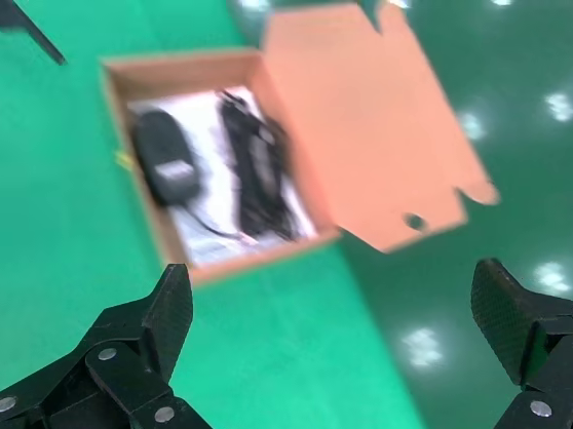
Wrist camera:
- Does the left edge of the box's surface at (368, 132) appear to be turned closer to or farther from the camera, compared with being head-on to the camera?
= Closer to the camera.
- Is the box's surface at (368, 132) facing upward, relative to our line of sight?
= Yes.
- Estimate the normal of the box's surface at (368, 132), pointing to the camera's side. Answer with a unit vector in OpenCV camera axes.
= [0.29, -0.34, -0.89]
